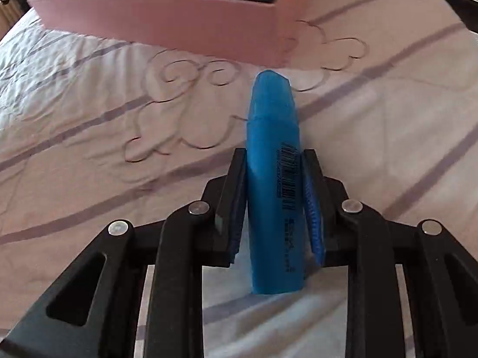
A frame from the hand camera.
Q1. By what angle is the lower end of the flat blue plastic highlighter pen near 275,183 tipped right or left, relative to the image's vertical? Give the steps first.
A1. Ends: lower 282,294; upper 267,70
Result: 4 degrees right

